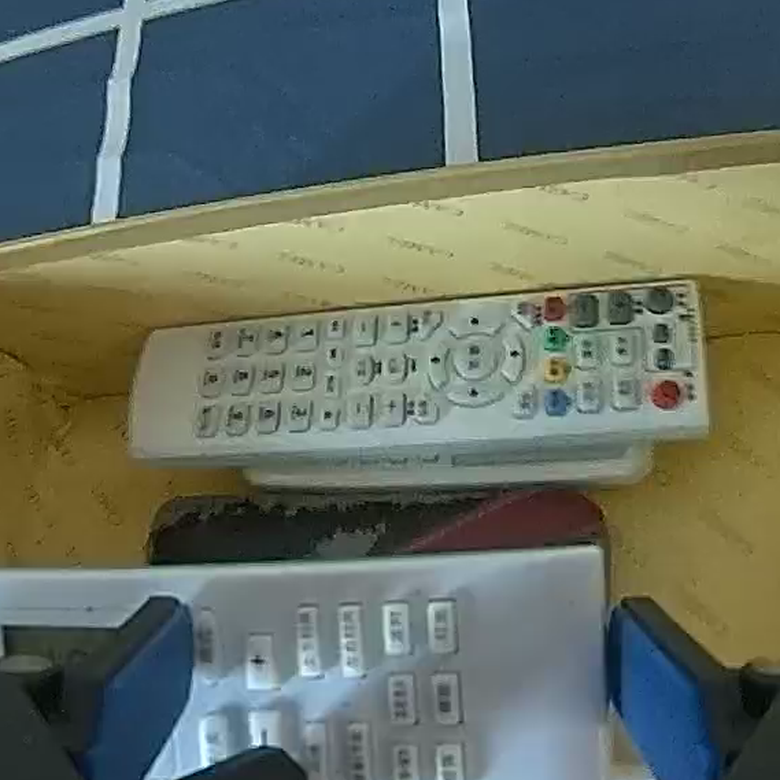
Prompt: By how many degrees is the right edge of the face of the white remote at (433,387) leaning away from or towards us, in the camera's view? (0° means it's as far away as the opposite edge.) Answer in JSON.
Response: {"direction": "towards", "degrees": 14}

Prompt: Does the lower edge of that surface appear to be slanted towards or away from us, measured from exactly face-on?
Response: towards

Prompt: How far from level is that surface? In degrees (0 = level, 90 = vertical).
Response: 3 degrees

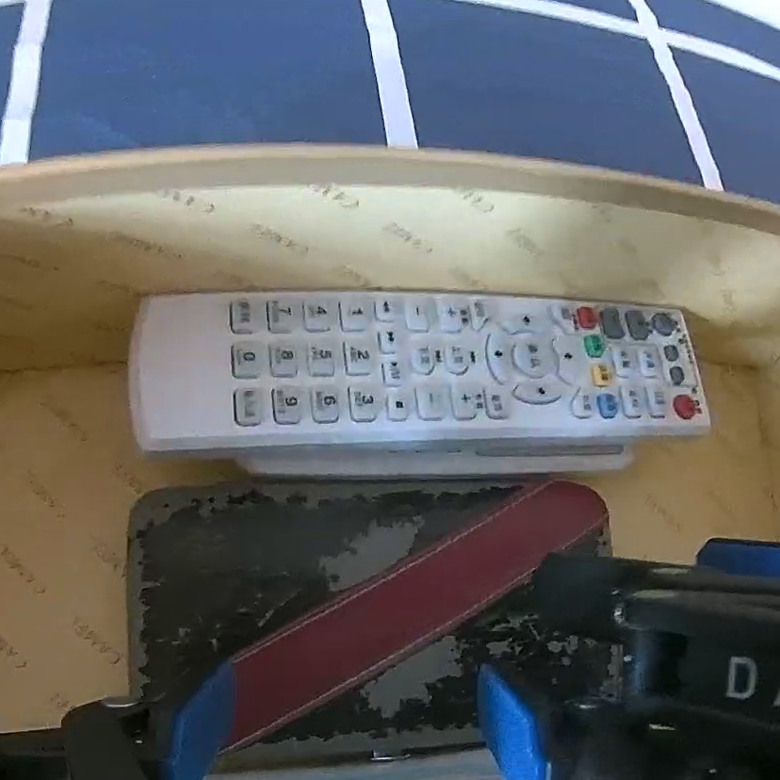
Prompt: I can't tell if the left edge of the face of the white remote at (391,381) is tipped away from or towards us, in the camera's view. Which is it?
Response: towards

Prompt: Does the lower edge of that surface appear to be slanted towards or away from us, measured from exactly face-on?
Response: towards

